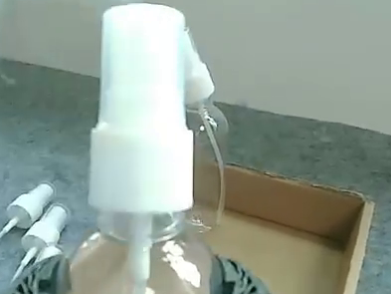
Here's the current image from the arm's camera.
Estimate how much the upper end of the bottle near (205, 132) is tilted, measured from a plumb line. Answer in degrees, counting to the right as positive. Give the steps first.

Ends: upper (192, 29); lower (217, 229)
Axis, lower to upper (right, down, forward): (-0.12, -0.80, -0.58)
Up: (0.00, -0.84, -0.54)
Result: -7

